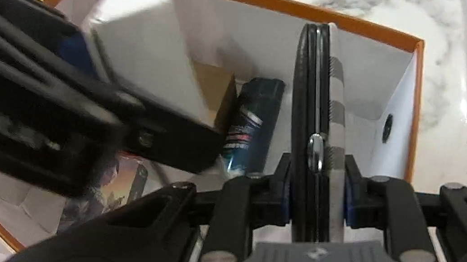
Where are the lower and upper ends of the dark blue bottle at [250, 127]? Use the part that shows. [237, 180] and [264, 74]
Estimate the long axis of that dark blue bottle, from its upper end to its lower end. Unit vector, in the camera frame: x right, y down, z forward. x=-0.25, y=0.87, z=-0.42
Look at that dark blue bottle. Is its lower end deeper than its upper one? No
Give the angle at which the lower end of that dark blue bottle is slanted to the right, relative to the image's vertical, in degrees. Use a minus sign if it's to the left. -14
